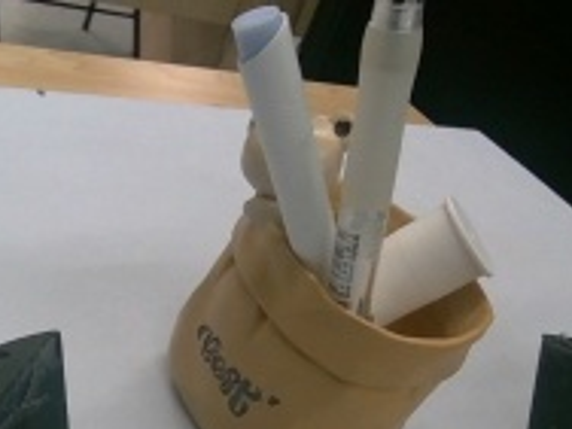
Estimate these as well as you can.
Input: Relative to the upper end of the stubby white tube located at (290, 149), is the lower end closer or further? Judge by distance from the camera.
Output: further
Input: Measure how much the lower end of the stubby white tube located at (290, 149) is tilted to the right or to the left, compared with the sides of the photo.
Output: 14 degrees right
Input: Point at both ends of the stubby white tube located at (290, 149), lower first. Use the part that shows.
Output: (322, 275) and (254, 9)
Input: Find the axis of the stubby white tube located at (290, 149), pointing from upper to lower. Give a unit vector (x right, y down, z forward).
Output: [0.23, 0.80, 0.56]
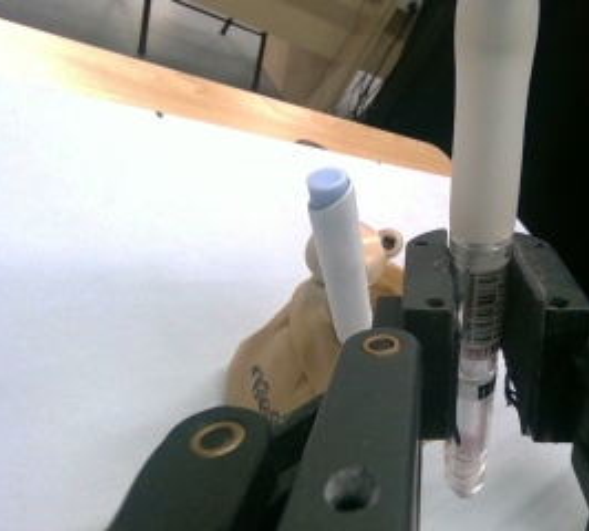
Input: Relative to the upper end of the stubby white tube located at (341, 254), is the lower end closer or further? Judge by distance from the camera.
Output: further
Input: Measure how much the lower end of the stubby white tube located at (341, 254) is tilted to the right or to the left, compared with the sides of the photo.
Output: 10 degrees right
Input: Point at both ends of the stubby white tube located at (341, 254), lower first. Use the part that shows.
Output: (357, 339) and (326, 168)
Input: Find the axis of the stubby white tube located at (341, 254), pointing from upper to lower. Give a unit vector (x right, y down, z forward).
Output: [0.20, 0.72, 0.66]
